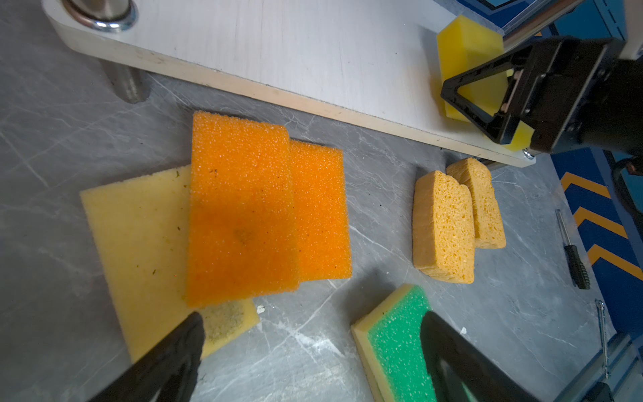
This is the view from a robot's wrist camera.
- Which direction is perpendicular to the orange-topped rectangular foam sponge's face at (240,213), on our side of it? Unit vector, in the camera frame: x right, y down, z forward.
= x=0.46, y=-0.25, z=-0.85
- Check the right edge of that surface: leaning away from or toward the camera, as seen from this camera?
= away
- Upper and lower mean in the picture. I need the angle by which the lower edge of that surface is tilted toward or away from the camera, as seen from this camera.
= 12 deg toward
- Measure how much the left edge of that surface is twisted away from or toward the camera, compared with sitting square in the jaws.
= 25 deg toward
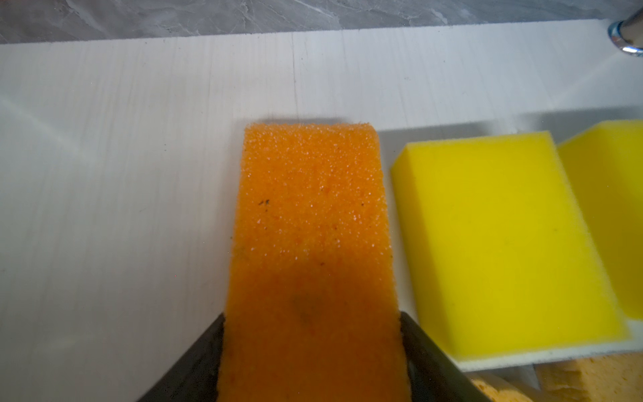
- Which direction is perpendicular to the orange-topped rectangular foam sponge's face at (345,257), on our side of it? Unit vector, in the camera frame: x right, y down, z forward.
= x=0.03, y=-0.35, z=-0.94
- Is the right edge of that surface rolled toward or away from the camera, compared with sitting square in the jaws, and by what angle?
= 1 deg toward
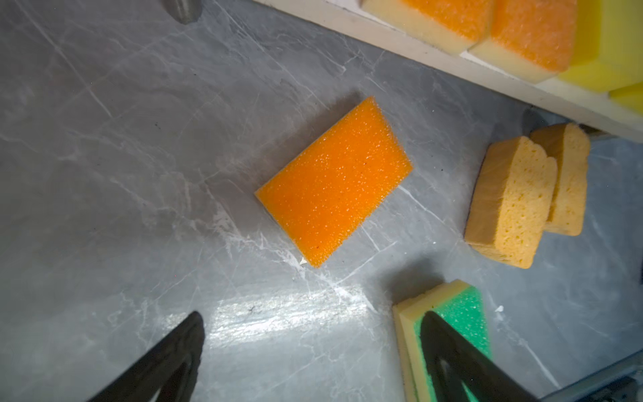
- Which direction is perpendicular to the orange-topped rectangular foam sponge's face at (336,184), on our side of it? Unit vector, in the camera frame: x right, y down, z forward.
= x=0.37, y=0.05, z=-0.93
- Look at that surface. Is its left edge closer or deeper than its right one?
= closer
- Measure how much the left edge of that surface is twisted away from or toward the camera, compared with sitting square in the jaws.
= 19 deg toward
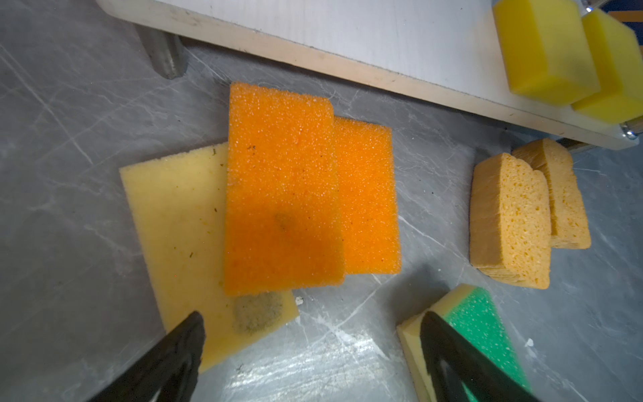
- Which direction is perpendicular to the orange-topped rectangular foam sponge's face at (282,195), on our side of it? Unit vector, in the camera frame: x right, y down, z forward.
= x=0.35, y=-0.20, z=-0.92
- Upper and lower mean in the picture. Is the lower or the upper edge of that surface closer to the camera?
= lower
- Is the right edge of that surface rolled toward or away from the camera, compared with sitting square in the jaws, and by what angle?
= 18 deg away
